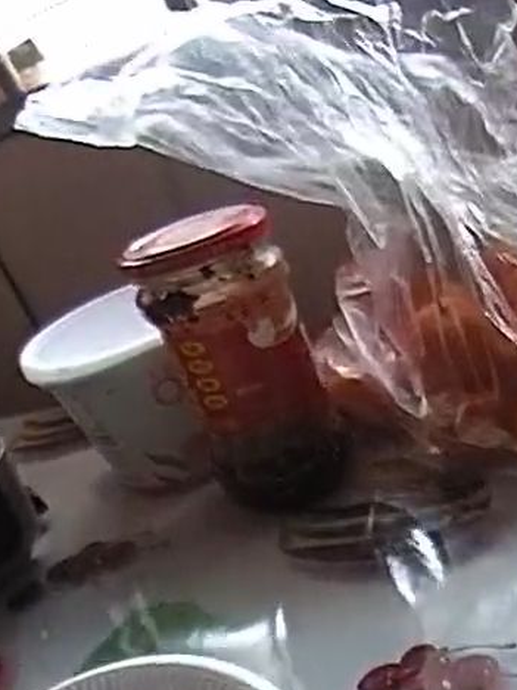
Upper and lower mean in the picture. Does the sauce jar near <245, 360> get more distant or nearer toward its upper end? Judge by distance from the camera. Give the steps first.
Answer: Ends: upper <182, 219>; lower <303, 504>
Axis, lower to upper (right, down, forward): [-0.33, -0.88, -0.34]
Result: Nearer.
